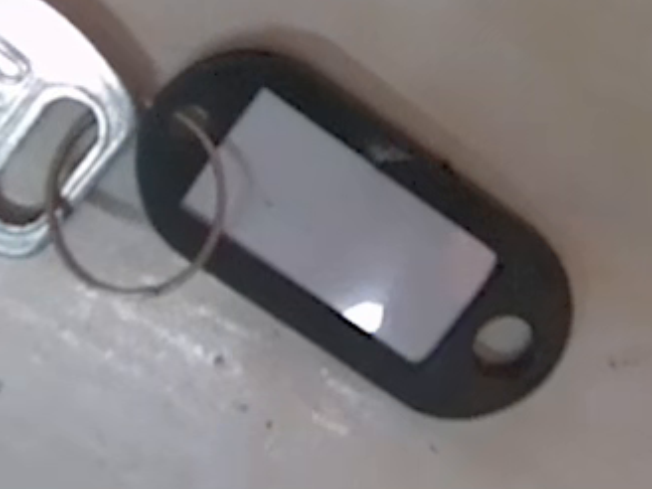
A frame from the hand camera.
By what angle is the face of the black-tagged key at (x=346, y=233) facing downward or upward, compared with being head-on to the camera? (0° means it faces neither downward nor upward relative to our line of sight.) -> Down by 24 degrees.
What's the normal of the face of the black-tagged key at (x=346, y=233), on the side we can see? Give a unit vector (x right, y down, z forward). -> x=0.08, y=0.41, z=-0.91
